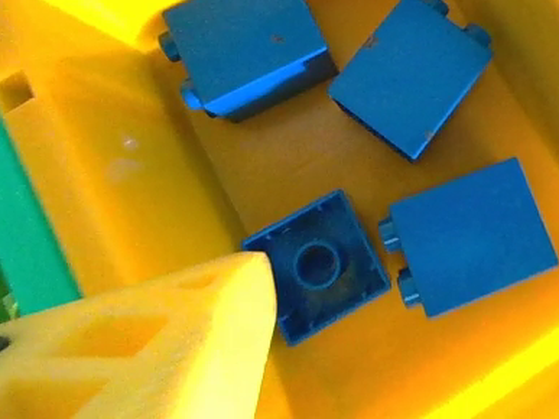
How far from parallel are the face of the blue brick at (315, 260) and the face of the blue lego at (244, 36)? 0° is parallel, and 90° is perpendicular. 1°
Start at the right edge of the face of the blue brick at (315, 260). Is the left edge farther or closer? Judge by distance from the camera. farther
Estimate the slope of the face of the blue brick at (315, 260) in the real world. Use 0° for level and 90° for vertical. 1°
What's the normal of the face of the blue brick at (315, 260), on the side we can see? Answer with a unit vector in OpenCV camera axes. x=-0.22, y=-0.01, z=-0.98
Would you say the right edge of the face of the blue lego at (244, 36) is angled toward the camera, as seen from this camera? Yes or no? yes
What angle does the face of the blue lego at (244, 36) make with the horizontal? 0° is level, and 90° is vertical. 2°
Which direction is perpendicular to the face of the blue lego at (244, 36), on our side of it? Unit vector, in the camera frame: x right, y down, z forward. x=-0.22, y=0.01, z=-0.98
